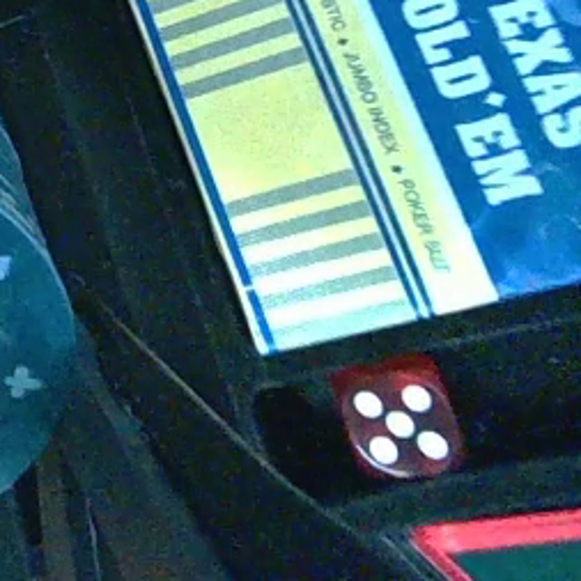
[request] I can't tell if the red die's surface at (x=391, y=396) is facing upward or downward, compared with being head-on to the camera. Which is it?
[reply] Downward.
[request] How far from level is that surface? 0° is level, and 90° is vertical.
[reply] 2 degrees.
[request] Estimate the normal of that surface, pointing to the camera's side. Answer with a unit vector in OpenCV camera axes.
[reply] (-0.02, 0.10, -1.00)
